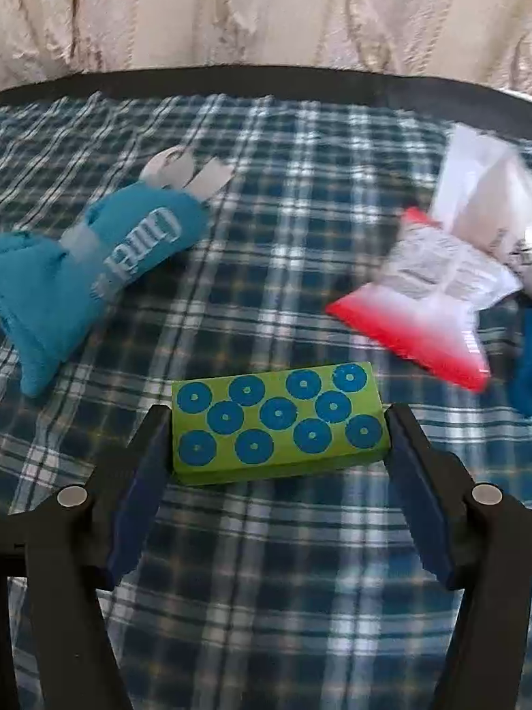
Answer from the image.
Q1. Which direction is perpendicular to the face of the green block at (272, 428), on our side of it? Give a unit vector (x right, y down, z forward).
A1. (-0.06, -0.46, -0.89)

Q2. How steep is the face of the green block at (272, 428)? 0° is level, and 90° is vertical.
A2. 6 degrees

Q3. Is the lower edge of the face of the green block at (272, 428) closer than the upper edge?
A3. yep

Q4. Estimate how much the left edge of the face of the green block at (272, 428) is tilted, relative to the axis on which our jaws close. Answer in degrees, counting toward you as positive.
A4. -2

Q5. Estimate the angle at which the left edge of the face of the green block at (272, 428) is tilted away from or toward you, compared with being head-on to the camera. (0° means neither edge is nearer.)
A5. away from me by 3 degrees

